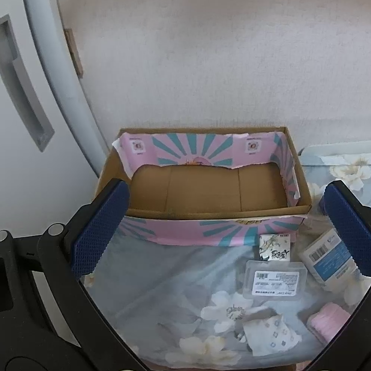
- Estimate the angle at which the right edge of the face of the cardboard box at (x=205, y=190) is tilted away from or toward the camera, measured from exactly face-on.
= 6 degrees toward the camera
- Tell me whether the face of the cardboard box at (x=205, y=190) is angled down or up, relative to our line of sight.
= Up
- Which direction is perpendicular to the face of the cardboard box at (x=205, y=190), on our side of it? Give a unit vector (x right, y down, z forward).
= (-0.15, -0.53, -0.84)
